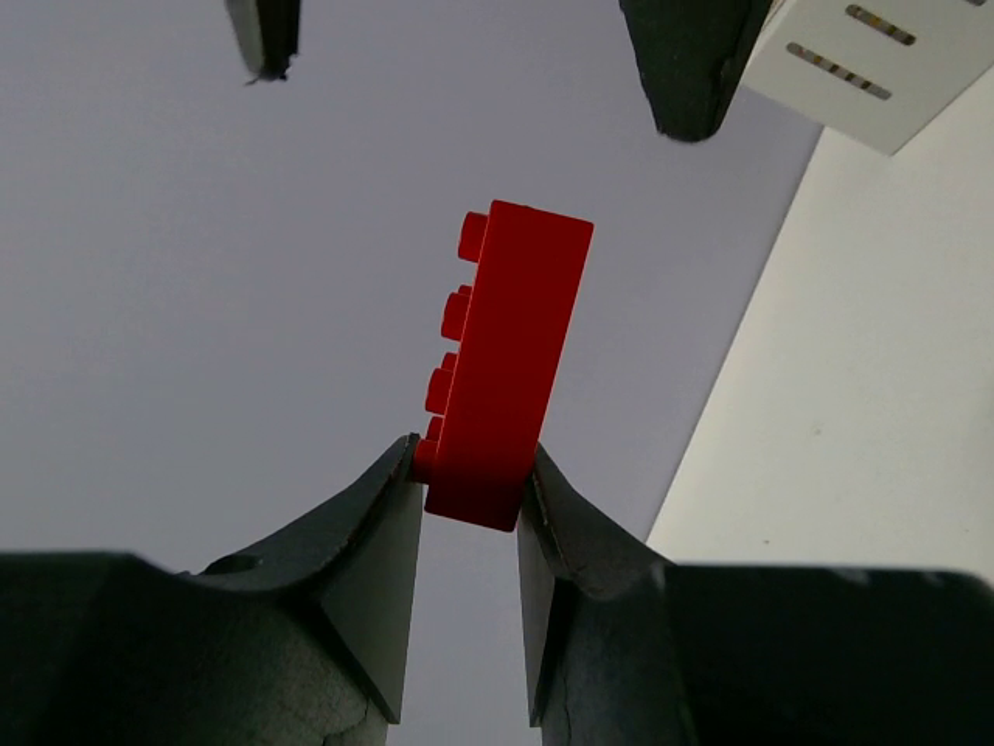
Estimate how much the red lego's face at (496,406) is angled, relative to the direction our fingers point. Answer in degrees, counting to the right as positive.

-4

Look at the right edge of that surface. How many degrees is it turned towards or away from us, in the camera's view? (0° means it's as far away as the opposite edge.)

Towards by 4 degrees

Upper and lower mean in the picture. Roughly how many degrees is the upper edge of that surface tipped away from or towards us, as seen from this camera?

Towards by 16 degrees

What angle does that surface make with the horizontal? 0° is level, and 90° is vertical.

80 degrees

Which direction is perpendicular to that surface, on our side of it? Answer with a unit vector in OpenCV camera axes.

[-0.07, 0.23, -0.97]

